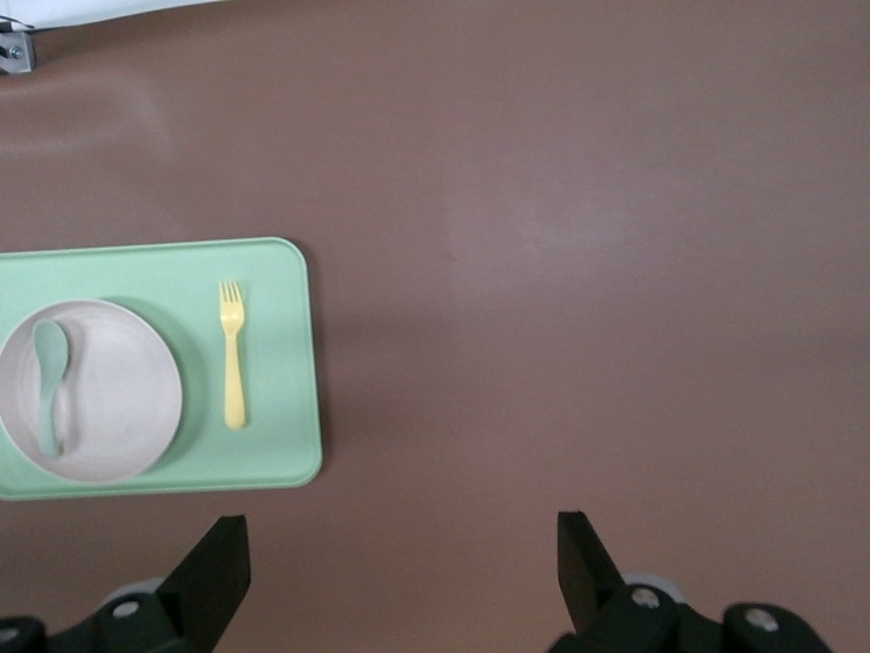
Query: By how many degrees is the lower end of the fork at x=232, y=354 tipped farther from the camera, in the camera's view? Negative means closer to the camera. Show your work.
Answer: Ends: lower x=234, y=428; upper x=230, y=282
Axis, upper to lower (right, down, forward): (-0.01, 1.00, 0.09)
Result: 8
